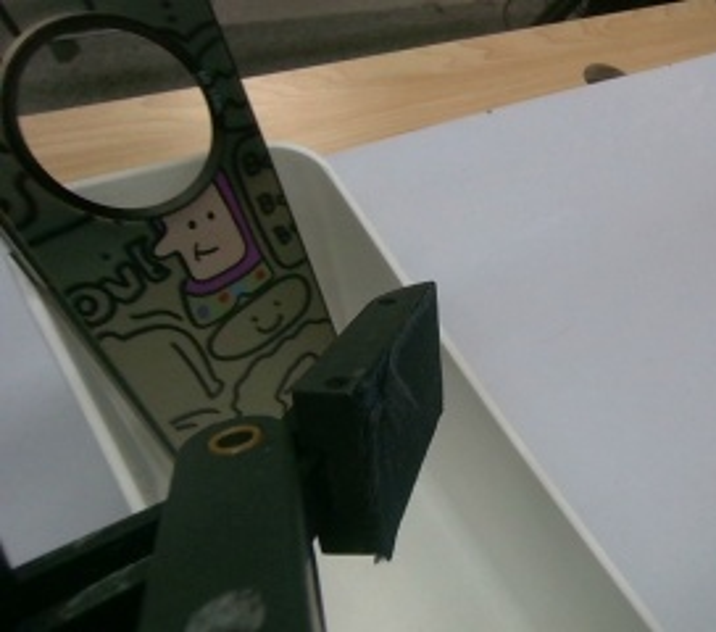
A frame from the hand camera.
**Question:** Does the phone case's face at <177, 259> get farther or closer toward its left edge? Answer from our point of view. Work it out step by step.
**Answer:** Normal (right, down, forward): (0.68, 0.27, -0.68)
Result: Closer

